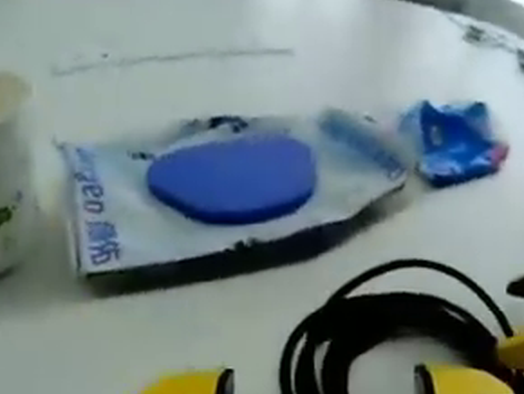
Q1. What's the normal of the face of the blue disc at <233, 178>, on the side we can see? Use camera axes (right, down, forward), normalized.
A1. x=0.12, y=-0.77, z=-0.63

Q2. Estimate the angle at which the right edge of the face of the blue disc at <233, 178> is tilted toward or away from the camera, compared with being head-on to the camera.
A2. away by 8 degrees

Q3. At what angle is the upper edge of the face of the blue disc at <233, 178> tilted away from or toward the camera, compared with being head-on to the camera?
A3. away by 53 degrees

